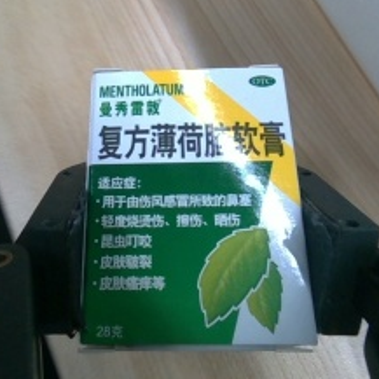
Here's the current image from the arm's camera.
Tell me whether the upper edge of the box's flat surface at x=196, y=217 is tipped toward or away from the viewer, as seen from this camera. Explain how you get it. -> Normal (right, down, forward): [0.07, -0.25, -0.97]
Result: away
